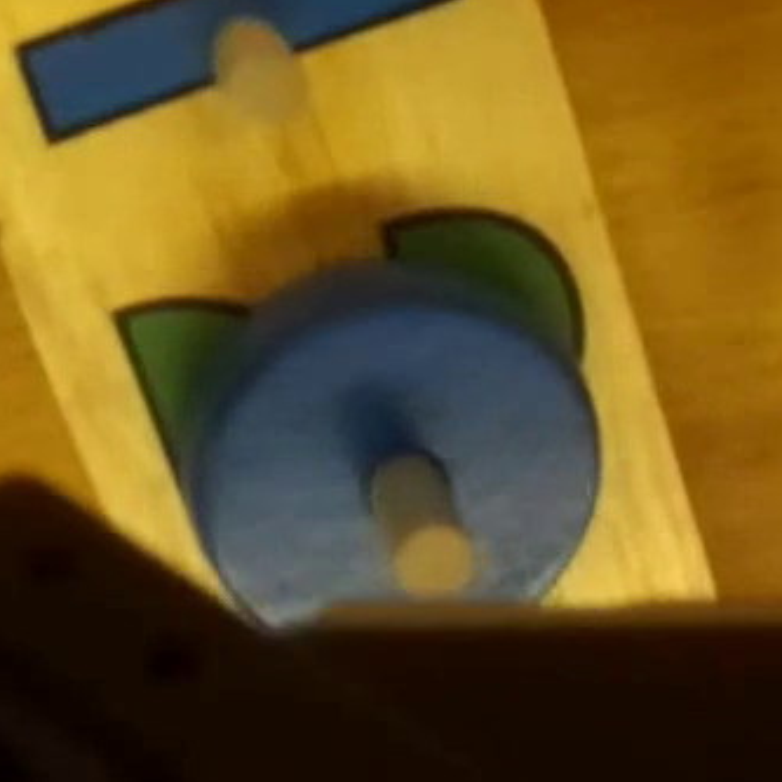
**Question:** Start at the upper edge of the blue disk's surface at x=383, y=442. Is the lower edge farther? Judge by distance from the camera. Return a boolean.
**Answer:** True

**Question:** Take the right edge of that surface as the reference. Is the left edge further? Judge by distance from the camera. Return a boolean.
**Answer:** False

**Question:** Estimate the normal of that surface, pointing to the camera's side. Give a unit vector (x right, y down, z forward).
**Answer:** [0.19, 0.41, -0.89]

